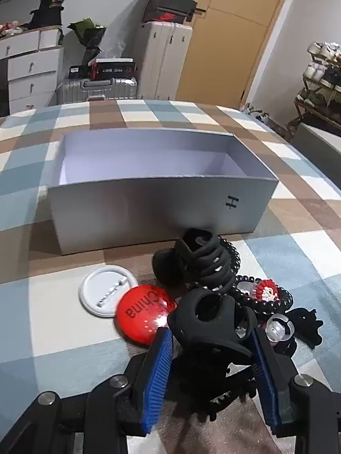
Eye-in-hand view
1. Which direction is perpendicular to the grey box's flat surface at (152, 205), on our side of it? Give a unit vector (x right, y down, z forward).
[0.31, 0.66, -0.68]
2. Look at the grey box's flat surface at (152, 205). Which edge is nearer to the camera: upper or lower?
Upper.
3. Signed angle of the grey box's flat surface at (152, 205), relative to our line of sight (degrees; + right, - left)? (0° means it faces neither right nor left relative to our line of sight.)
18
